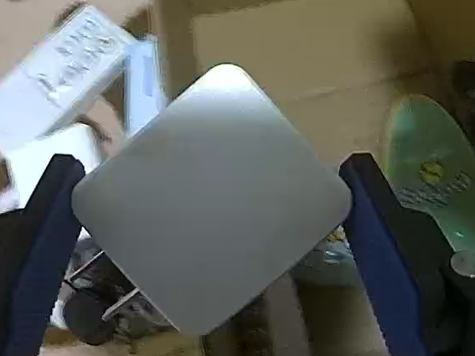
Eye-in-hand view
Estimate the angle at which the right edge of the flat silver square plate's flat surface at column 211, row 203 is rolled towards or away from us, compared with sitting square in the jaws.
3 degrees towards us.
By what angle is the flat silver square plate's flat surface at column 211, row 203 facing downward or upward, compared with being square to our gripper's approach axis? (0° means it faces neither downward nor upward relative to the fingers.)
28 degrees upward.
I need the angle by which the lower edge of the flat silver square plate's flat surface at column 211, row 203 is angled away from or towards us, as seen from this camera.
6 degrees away from us.
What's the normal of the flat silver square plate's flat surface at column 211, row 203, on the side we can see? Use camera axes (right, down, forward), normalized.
(0.01, 0.06, -1.00)
